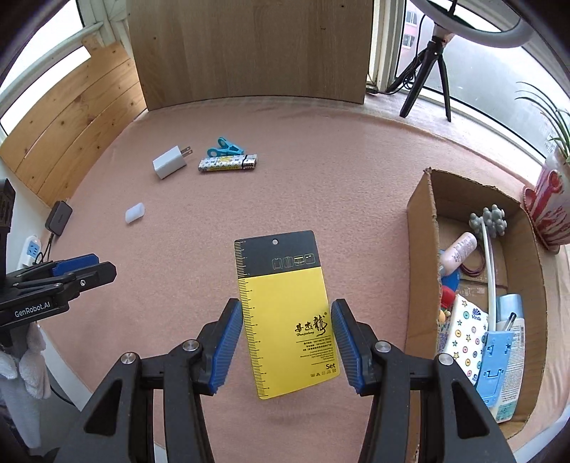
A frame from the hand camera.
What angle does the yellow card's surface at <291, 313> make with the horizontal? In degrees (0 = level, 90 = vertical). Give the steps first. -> Normal (right, down, forward): (0.09, -0.34, -0.94)
Up: (-0.08, -0.50, -0.86)
Result: 14°
